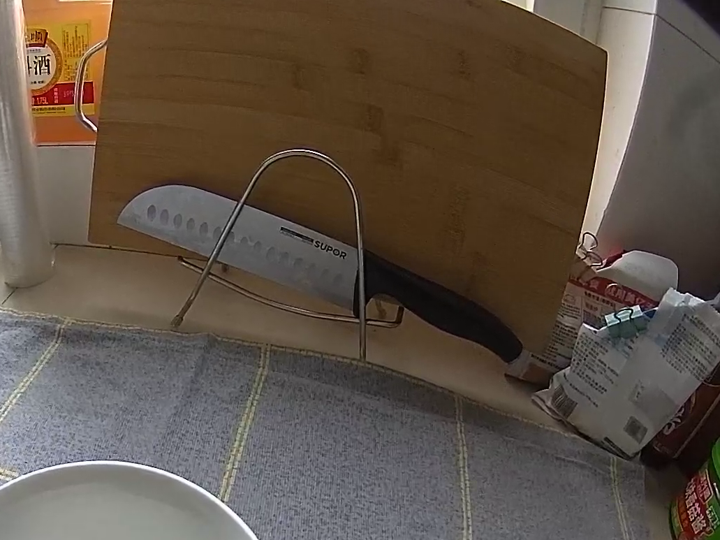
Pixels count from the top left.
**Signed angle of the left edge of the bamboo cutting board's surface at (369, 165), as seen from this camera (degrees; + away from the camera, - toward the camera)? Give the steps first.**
Normal (right, down, forward): x=0.05, y=0.15, z=-0.99
Result: -4

